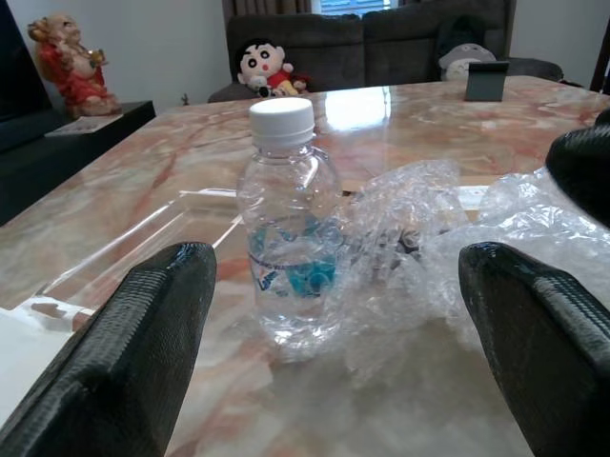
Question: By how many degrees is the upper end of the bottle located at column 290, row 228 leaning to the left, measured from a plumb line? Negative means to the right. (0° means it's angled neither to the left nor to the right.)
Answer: -6

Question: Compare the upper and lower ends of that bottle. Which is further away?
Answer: the lower end

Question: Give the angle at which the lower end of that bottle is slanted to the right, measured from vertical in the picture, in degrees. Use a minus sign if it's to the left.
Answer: 1

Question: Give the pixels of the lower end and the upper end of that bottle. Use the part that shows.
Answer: column 292, row 359 and column 287, row 97

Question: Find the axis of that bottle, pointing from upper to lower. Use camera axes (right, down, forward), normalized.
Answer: x=0.00, y=0.94, z=0.35

